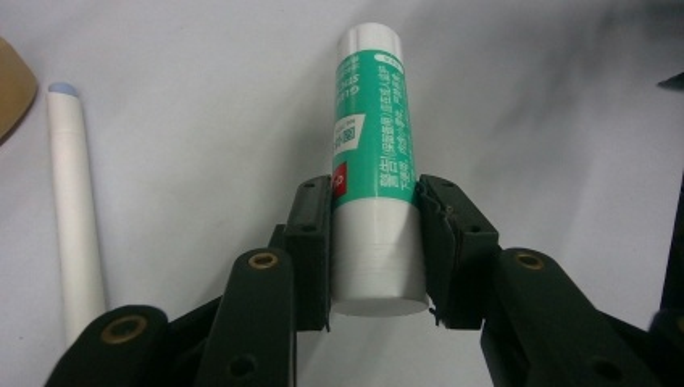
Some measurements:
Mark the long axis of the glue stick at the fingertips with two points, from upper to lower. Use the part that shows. [371, 23] and [376, 315]
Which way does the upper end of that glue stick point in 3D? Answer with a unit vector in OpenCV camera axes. x=0.03, y=-0.90, z=0.43
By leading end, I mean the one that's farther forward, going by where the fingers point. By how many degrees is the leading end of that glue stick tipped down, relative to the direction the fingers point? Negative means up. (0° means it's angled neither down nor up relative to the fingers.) -47
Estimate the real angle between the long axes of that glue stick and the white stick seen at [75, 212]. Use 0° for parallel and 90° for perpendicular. 22°
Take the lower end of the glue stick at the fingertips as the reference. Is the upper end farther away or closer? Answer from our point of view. Farther away
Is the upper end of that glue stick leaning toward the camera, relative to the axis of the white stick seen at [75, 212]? No
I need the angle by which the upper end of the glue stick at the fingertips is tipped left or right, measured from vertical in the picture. 1° left
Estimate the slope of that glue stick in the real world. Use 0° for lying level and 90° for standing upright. 3°
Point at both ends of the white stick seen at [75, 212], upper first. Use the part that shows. [62, 83] and [87, 339]
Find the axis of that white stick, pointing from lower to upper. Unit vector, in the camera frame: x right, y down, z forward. x=-0.33, y=-0.89, z=0.31
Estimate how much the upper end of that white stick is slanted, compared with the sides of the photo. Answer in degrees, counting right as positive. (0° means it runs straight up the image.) -6
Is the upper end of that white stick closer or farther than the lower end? Farther
